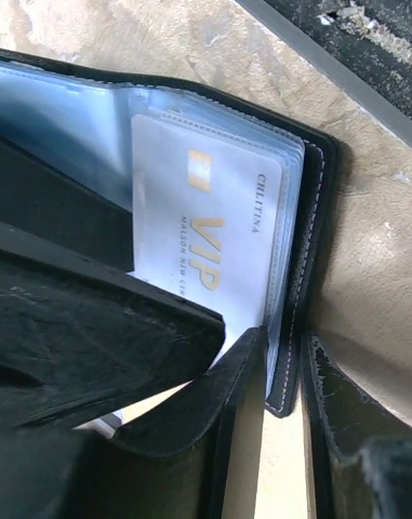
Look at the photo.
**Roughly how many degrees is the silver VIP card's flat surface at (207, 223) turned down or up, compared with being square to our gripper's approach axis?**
up by 26°

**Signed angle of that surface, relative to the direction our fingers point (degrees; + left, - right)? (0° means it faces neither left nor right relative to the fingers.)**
29

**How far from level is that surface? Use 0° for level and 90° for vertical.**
13°

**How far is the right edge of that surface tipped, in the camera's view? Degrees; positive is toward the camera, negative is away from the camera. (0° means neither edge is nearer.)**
39

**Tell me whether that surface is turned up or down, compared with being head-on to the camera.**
down

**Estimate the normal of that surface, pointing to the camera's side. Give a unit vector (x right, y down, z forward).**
[-0.60, 0.33, -0.73]

